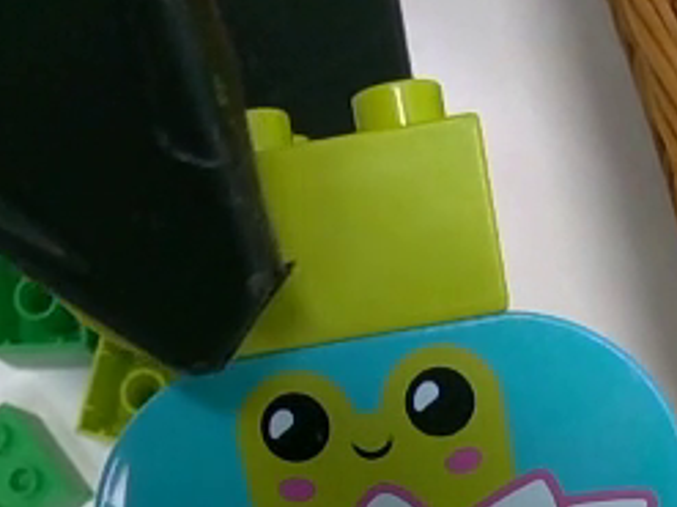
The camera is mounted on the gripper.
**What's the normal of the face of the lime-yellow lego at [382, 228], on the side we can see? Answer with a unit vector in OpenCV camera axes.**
(-0.08, -0.04, -1.00)

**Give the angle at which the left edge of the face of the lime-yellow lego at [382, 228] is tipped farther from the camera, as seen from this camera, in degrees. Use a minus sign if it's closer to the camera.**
2

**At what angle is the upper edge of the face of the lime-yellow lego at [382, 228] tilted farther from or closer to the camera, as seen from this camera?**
4 degrees farther from the camera

